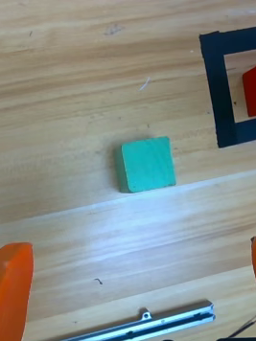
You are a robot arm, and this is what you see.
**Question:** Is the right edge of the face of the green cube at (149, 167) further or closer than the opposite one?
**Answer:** further

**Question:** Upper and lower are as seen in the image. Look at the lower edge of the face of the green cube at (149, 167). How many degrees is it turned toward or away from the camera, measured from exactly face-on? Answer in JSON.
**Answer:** {"direction": "toward", "degrees": 5}

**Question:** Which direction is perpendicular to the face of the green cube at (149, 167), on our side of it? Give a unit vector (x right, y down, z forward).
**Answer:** [0.20, -0.07, -0.98]

